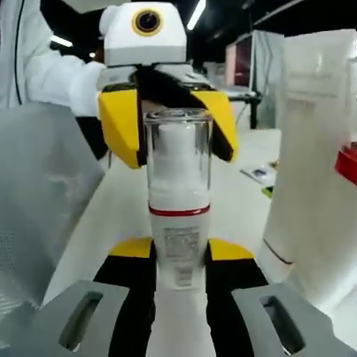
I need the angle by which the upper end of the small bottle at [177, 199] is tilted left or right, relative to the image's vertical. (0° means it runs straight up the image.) 4° left
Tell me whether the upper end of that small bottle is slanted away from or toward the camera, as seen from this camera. toward the camera
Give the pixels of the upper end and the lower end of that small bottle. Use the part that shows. [172, 109] and [185, 289]
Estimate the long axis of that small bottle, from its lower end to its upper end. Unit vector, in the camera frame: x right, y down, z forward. (-0.06, -0.95, -0.31)
